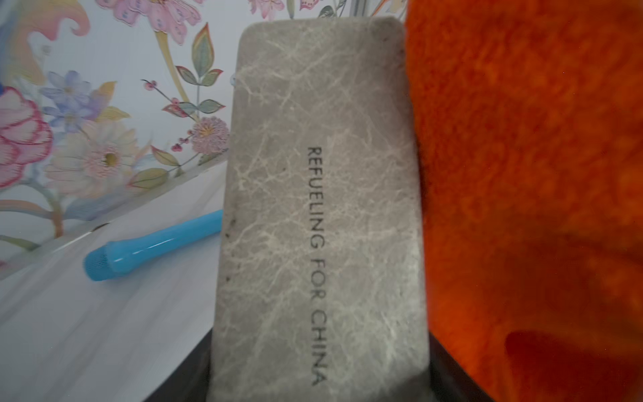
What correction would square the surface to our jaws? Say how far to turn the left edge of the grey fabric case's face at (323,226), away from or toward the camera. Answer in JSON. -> {"turn": "toward", "degrees": 1}
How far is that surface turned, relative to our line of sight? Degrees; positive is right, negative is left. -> 0
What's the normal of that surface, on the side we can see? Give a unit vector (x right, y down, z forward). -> (-0.01, -0.17, -0.99)
